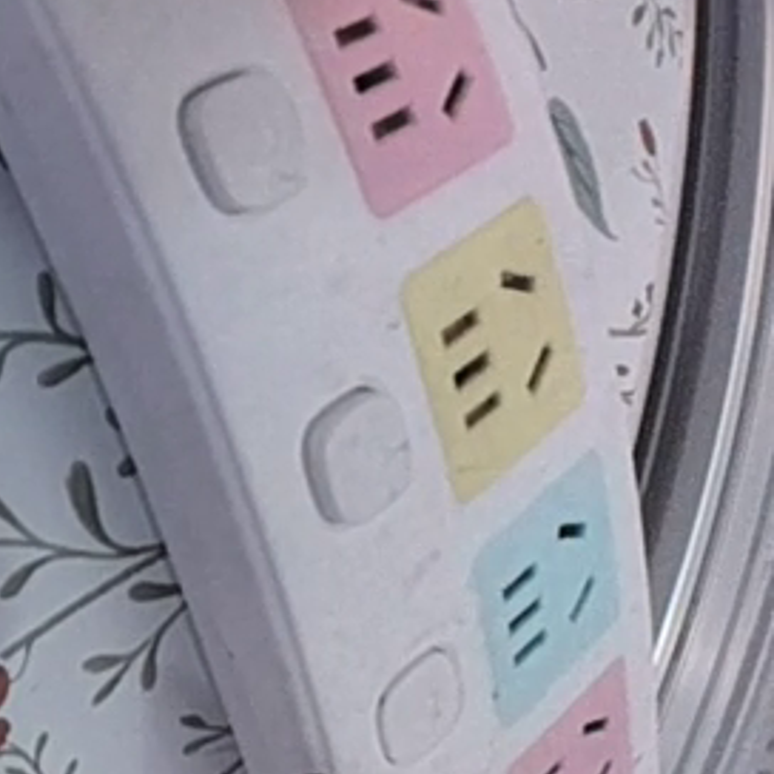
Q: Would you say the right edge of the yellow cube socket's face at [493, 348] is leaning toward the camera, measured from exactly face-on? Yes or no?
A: No.
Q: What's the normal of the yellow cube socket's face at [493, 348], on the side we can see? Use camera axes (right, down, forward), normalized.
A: [0.68, 0.08, -0.73]
